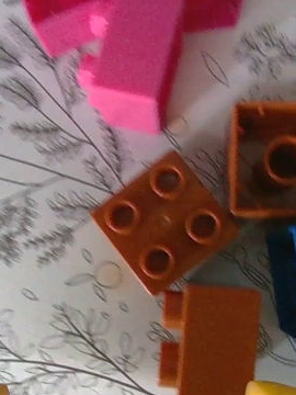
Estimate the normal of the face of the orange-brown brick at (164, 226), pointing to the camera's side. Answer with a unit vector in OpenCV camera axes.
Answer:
x=-0.06, y=-0.14, z=-0.99
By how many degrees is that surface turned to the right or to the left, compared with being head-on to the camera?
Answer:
1 degree left
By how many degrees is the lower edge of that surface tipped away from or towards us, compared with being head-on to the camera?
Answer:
4 degrees towards
